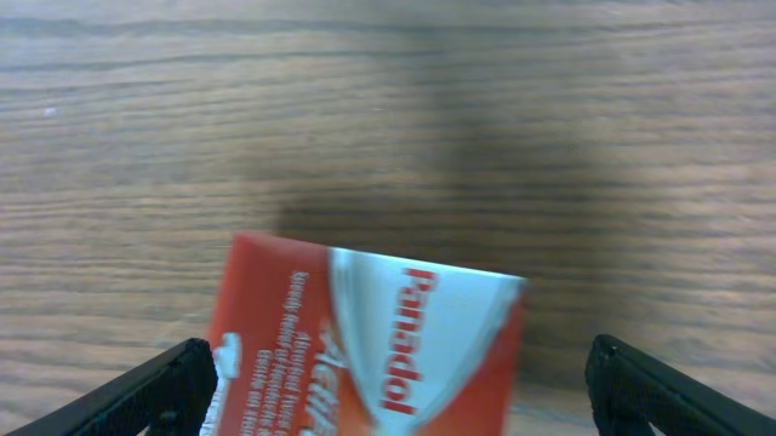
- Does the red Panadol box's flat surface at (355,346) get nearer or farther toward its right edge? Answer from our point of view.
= Nearer.
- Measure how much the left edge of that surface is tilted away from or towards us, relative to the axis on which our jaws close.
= Away by 8°.
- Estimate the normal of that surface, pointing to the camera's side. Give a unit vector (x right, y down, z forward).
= [-0.15, -0.23, -0.96]
